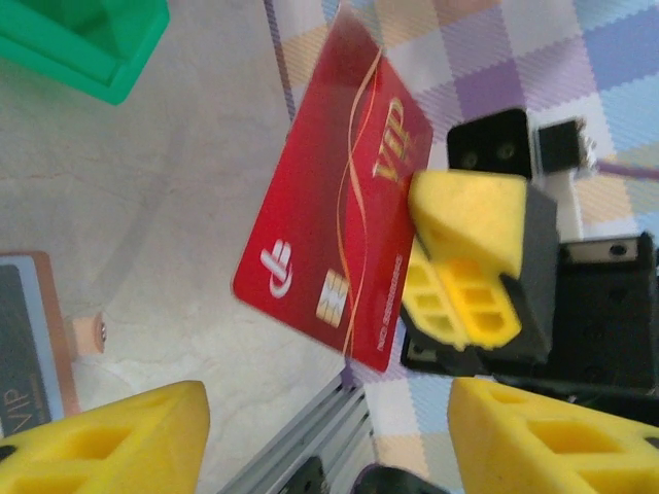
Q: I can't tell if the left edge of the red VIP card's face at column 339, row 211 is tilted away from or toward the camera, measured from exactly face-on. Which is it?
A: Toward the camera.
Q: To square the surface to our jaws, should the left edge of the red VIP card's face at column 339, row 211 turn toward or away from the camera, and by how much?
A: Turn it 48° away from the camera.
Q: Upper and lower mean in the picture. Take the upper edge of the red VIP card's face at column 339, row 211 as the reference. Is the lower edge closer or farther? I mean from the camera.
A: Closer.
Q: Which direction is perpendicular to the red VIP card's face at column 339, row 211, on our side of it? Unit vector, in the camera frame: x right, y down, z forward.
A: [0.75, -0.08, -0.66]
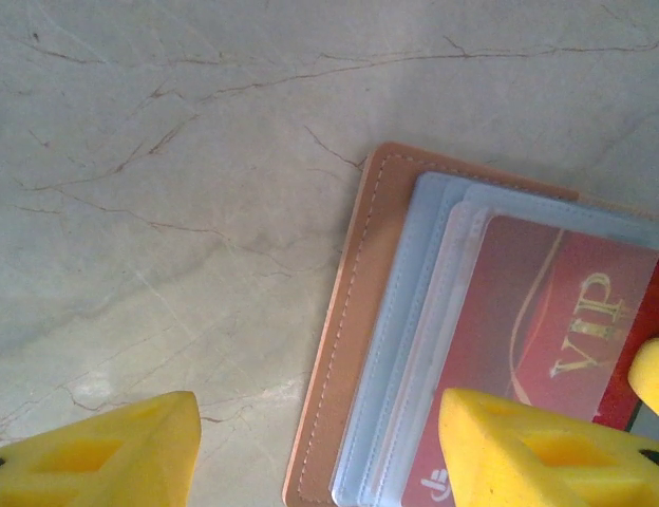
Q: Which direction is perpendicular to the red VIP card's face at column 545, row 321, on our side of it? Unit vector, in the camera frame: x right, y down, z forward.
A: [0.11, 0.16, -0.98]
